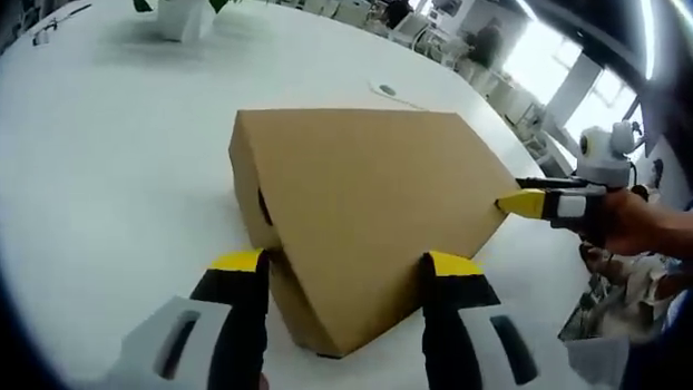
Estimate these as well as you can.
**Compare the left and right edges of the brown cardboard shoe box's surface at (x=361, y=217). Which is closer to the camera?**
left

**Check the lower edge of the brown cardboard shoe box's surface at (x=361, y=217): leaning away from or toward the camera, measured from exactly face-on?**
toward

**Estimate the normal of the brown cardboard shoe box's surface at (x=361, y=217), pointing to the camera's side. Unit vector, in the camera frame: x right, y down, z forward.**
(0.37, -0.52, -0.77)

